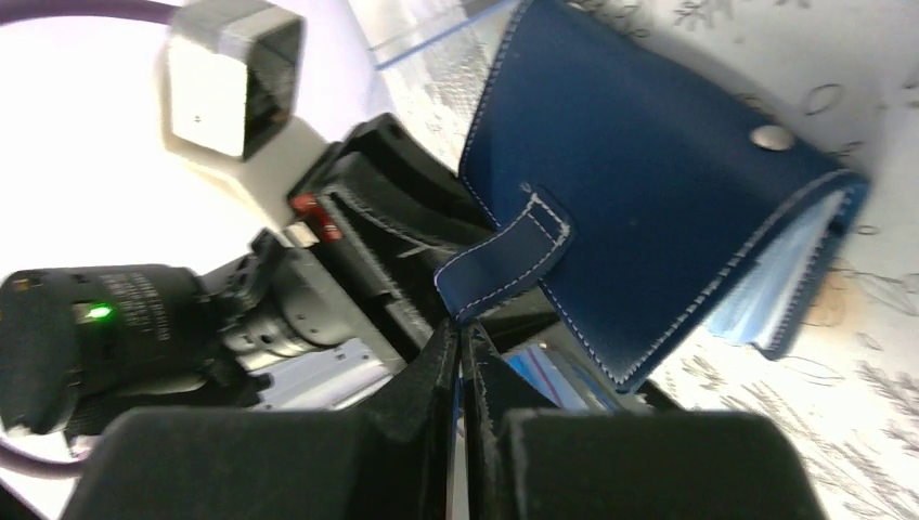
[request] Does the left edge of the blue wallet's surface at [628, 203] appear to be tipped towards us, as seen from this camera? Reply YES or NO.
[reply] NO
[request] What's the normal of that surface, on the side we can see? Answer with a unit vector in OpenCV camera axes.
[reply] x=-0.84, y=0.05, z=-0.54
